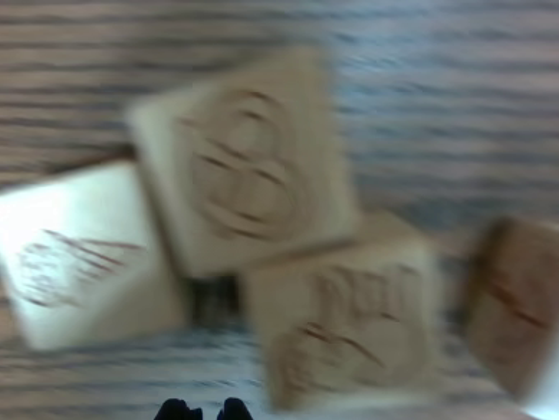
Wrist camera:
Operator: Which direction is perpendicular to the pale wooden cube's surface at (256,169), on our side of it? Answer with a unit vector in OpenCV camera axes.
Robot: (0.04, 0.15, -0.99)
